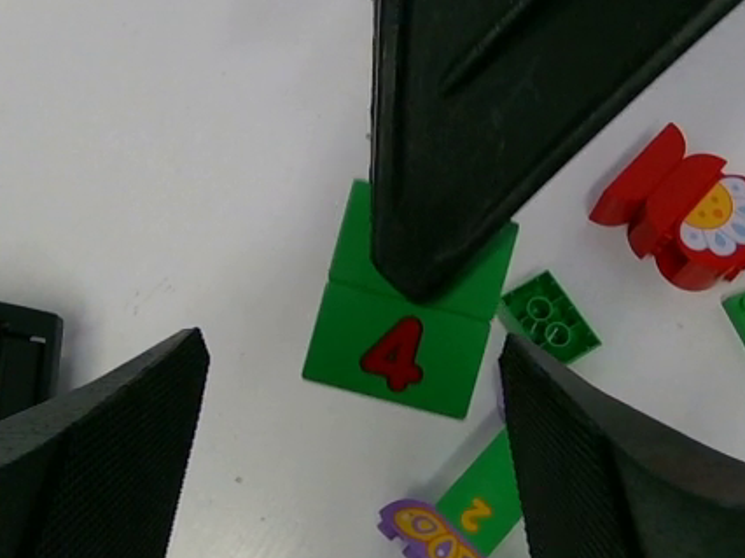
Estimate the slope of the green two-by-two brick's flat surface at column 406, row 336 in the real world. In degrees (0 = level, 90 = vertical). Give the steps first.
Normal (right, down, forward): [-0.03, 0.10, -0.99]
Up: [-0.02, -0.38, -0.92]
Result: 28°.
